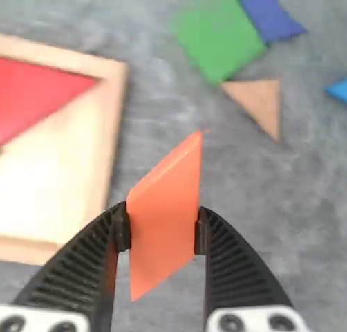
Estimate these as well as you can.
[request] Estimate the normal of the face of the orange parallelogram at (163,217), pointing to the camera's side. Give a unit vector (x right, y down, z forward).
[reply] [-0.01, 0.40, -0.92]
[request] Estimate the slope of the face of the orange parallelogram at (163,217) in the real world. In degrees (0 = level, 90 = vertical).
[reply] 17 deg.
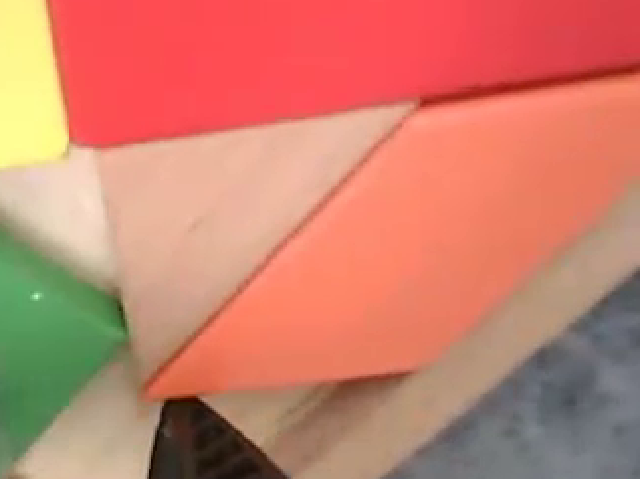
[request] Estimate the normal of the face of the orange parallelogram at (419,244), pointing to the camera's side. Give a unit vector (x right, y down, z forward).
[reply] [0.22, 0.46, -0.86]
